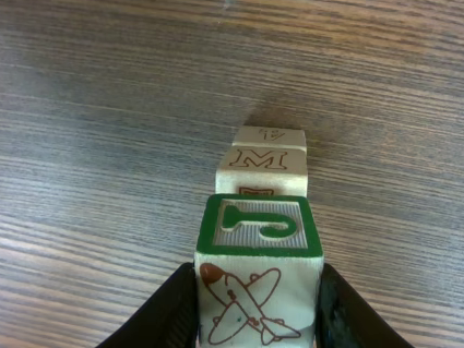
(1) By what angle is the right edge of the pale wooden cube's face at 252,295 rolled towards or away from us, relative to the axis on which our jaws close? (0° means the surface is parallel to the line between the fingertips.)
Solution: 1° away from us
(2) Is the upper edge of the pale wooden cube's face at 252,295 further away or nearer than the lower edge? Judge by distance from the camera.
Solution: nearer
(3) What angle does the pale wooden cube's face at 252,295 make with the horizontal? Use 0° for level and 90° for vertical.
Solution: 7°
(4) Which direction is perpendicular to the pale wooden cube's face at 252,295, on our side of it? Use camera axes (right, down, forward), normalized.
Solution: [-0.06, 0.31, -0.95]
